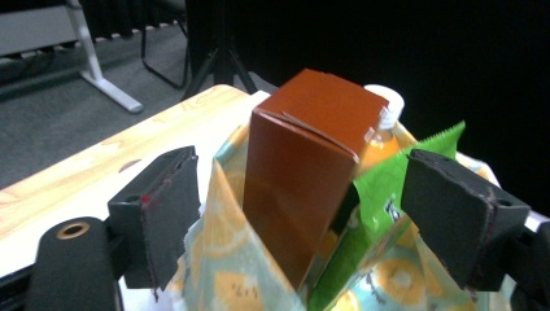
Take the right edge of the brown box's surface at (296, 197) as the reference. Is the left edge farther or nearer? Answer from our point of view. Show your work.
Normal (right, down, forward): x=-0.46, y=0.49, z=-0.74
Result: Farther.
